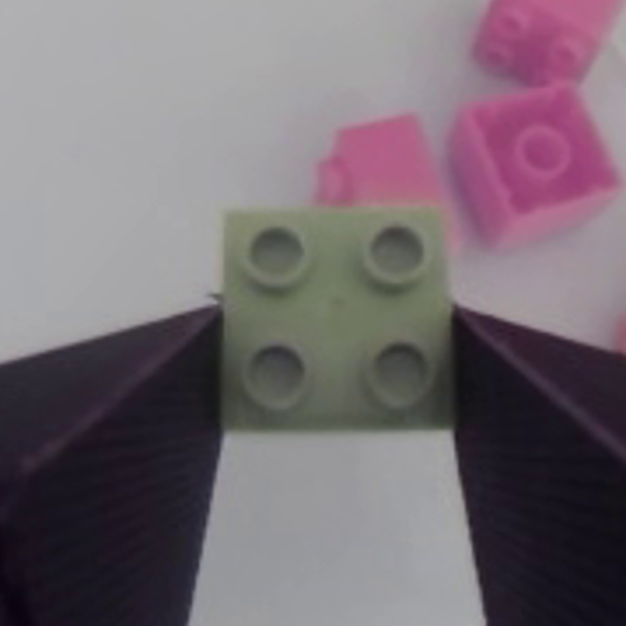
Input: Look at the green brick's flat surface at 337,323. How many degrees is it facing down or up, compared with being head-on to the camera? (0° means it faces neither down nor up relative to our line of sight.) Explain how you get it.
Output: Normal (right, down, forward): x=-0.06, y=-0.05, z=-1.00
Result: Up by 2 deg.
